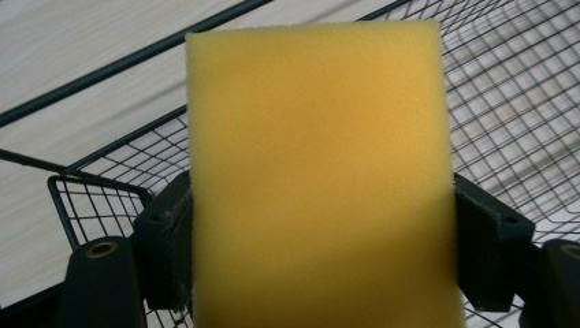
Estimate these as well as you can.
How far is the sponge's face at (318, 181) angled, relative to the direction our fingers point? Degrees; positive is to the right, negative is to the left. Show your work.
Normal (right, down, forward): [0.01, 0.01, -1.00]
Fingers: [0.00, -0.30, 0.95]
Result: 0
